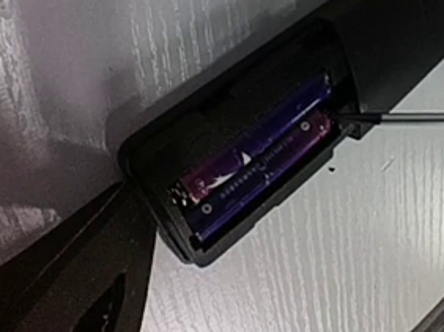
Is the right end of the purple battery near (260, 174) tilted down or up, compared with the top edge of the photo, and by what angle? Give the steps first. Ends: right (328, 117); left (191, 231)
Result: 40° up
